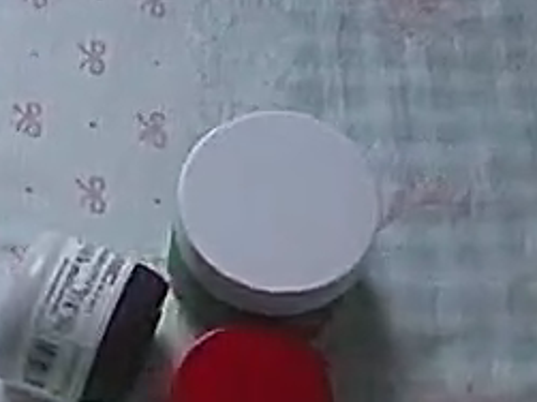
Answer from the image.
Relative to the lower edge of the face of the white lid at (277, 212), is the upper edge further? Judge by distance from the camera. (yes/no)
yes
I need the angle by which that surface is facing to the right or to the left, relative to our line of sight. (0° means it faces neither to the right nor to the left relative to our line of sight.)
right by 8°
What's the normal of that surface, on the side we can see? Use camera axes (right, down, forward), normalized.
[0.12, -0.46, -0.88]
